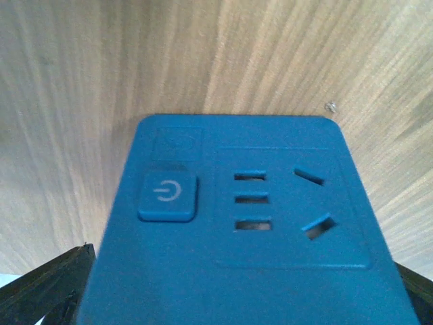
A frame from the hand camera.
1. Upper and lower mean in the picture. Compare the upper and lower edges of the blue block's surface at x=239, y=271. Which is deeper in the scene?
upper
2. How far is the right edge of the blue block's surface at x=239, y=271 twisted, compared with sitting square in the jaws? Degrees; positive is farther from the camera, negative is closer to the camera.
2
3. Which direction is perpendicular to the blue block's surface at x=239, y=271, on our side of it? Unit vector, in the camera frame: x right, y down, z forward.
x=0.02, y=-0.62, z=-0.79
